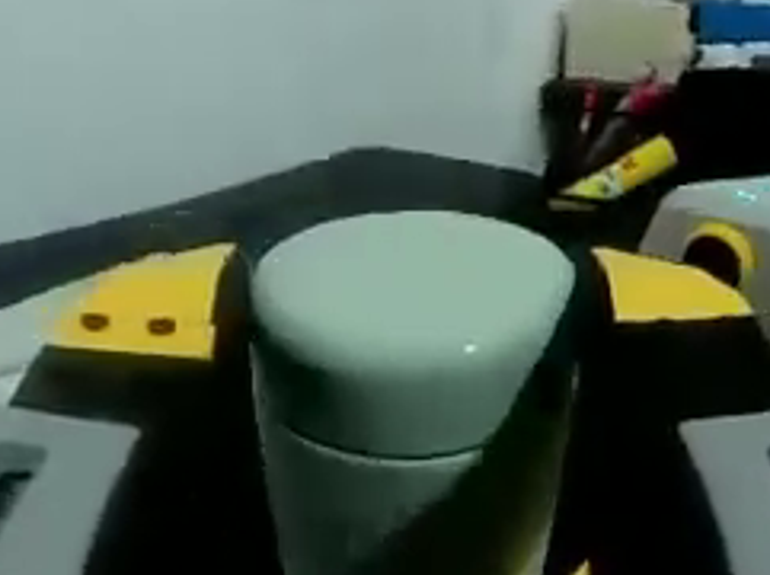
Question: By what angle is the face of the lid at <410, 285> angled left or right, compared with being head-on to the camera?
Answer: right by 1 degree

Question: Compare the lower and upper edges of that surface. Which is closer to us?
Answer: lower

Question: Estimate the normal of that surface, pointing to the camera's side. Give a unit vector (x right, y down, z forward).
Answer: [-0.01, -0.83, -0.56]

